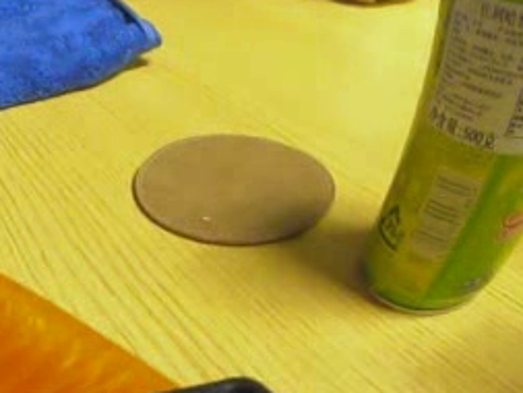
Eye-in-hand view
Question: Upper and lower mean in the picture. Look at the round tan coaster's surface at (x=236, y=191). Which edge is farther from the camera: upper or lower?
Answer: Upper.

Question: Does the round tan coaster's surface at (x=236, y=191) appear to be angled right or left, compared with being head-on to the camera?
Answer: Right.

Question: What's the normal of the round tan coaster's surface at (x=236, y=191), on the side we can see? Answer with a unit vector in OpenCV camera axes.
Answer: (0.18, -0.80, -0.57)

